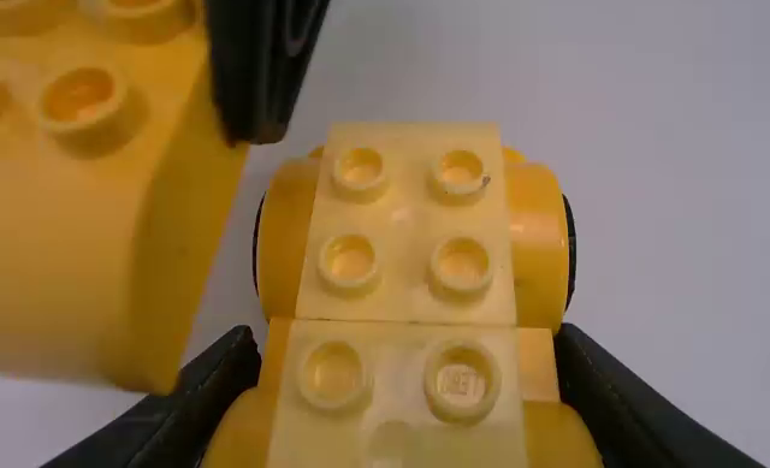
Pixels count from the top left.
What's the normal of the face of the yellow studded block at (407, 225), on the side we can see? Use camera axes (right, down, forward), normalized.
(-0.07, -0.41, -0.91)
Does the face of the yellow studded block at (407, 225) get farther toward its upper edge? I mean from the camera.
yes
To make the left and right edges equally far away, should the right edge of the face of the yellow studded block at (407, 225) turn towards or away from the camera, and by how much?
turn it away from the camera by 2 degrees
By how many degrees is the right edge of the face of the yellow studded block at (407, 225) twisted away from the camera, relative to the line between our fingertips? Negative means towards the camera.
-2
